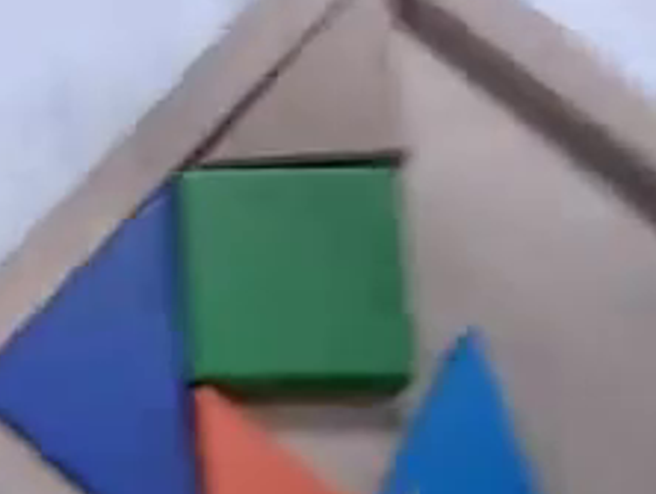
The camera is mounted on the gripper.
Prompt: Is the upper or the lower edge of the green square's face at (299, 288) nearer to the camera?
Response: The lower edge

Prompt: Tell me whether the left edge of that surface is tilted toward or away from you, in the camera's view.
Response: Toward me

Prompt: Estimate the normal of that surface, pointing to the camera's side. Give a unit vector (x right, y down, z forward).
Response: [0.25, -0.34, -0.91]

